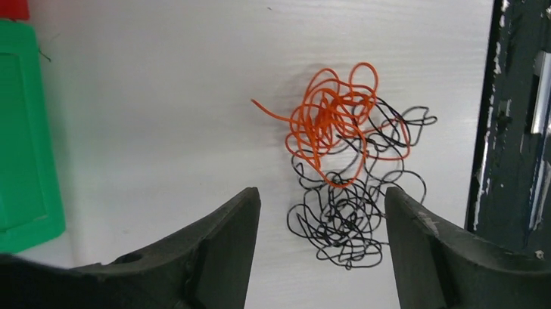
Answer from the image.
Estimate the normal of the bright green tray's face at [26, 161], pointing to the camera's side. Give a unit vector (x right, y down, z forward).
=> (0.67, 0.18, -0.72)
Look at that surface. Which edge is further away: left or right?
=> right
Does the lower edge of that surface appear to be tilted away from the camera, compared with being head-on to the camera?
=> yes
